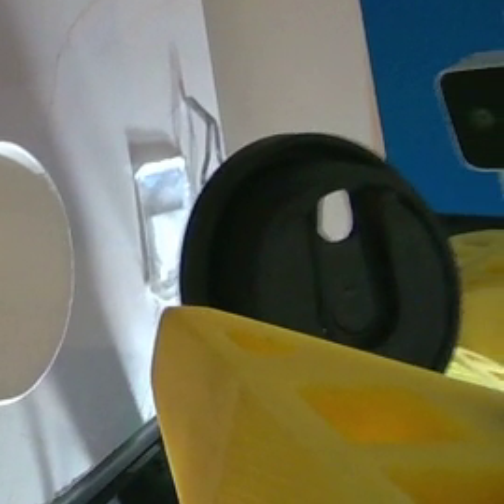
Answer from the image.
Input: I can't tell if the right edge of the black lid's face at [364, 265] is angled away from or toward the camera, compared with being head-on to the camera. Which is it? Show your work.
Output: Normal (right, down, forward): x=0.62, y=0.06, z=-0.79
Result: away
